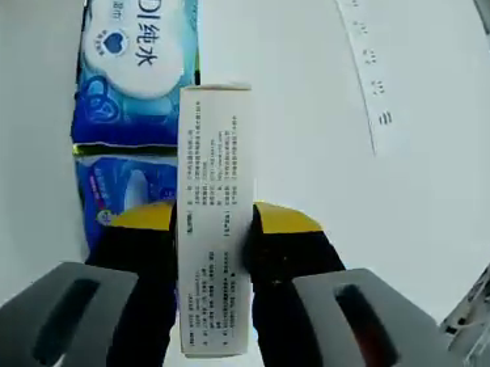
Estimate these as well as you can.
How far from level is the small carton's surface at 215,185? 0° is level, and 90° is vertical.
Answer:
12 deg.
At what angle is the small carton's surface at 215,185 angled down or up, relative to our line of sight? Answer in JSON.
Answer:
{"direction": "down", "degrees": 4}
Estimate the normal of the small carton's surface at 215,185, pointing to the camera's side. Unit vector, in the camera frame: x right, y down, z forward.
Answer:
(0.14, 0.06, -0.99)
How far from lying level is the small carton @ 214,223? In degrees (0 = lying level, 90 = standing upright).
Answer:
1 deg.
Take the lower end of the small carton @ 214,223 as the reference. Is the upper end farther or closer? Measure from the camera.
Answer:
Closer.
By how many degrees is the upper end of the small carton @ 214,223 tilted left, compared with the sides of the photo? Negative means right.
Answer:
-1
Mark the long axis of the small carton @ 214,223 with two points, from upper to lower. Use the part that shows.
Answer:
216,85 and 211,357
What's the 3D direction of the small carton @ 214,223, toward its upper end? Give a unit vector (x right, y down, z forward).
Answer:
(0.00, -1.00, -0.07)
